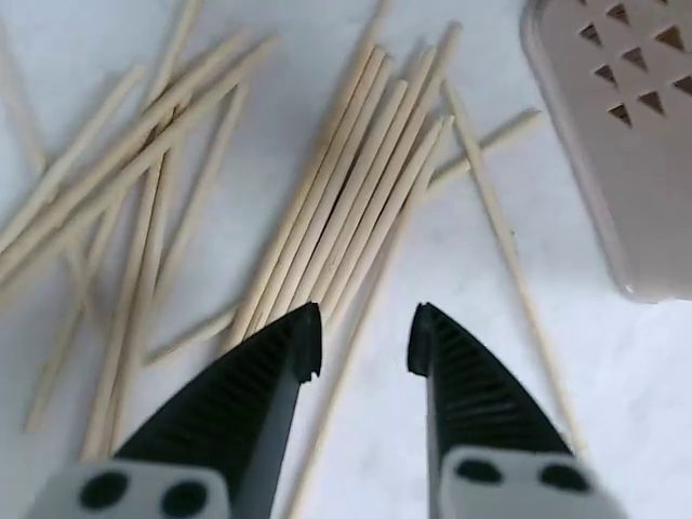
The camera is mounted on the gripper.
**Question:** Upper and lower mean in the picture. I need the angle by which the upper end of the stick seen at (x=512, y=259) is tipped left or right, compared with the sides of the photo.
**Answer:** 20 degrees left.

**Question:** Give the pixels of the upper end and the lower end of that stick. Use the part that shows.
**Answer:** (x=448, y=80) and (x=582, y=452)

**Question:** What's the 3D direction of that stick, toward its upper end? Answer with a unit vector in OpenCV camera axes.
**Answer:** x=-0.36, y=-0.93, z=-0.05

